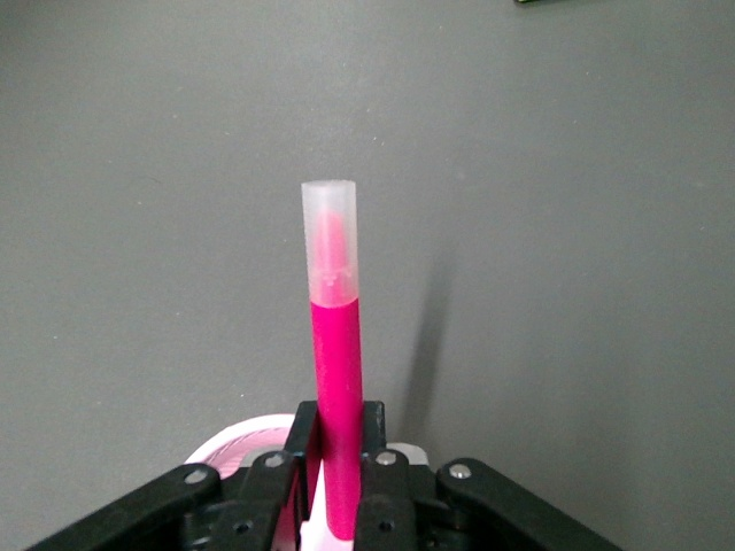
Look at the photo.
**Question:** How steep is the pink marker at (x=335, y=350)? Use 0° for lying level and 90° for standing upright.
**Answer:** 40°

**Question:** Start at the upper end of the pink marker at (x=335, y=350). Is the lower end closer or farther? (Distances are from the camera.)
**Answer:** farther

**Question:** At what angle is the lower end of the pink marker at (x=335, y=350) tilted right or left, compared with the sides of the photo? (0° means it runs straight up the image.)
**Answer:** right by 3°

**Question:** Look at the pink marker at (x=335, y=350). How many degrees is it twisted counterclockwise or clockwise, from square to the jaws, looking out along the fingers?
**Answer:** 0°

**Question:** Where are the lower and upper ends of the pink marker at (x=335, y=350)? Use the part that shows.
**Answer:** (x=344, y=540) and (x=328, y=180)

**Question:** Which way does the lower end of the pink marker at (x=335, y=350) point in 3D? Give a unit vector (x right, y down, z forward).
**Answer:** x=0.02, y=0.95, z=0.30

